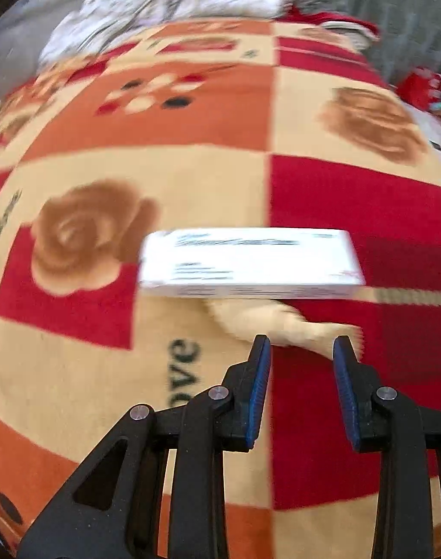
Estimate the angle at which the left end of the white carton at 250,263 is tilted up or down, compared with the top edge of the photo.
3 degrees down

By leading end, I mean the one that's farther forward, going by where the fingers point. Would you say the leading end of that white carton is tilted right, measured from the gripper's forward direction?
yes

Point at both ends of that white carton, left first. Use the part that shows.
138,270 and 363,259

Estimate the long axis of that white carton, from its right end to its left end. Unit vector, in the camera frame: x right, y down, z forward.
x=-1.00, y=0.06, z=-0.01

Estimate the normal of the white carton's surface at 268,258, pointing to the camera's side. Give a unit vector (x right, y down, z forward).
x=-0.01, y=-0.61, z=-0.79

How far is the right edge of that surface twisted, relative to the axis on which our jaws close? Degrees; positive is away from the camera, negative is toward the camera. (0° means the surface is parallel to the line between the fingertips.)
12

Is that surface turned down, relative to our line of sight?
no

